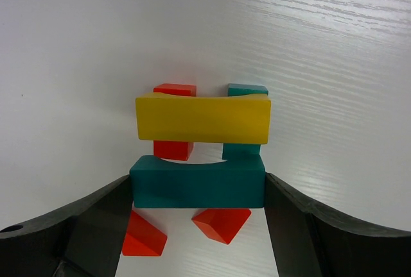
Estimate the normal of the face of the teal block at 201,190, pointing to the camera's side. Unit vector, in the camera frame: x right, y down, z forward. (-0.07, 0.19, -0.98)
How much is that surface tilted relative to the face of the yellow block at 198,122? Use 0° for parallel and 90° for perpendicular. 5 degrees.
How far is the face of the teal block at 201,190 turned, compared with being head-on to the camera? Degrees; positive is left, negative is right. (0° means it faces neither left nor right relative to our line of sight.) 5
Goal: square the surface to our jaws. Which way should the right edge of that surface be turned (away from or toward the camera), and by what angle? Turn it 3 degrees away from the camera.
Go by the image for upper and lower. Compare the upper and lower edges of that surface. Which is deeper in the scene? The lower edge.
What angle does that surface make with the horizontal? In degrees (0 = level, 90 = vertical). 9 degrees.
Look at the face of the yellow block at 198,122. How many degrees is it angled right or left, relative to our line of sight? 7 degrees left.
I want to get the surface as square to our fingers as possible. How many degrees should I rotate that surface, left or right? Turn it 6 degrees right.
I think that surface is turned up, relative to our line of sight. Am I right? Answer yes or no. No.
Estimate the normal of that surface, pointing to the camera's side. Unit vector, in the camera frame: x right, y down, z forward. (-0.10, 0.27, -0.96)
